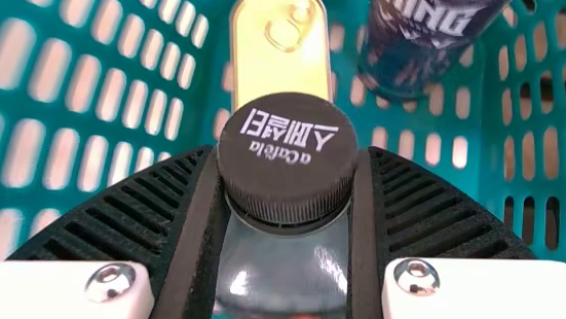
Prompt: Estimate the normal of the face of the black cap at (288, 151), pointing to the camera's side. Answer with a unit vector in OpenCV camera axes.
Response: (-0.06, -0.51, -0.86)

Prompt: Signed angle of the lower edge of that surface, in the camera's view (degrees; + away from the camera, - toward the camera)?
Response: -32

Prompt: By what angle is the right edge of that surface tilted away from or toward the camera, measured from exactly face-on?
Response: 3° toward.

